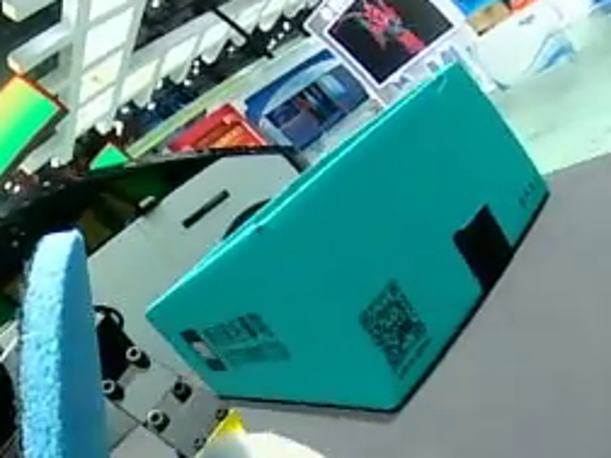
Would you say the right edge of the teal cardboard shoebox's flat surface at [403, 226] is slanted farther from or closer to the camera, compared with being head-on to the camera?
farther

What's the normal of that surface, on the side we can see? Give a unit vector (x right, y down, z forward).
(0.48, -0.28, -0.83)

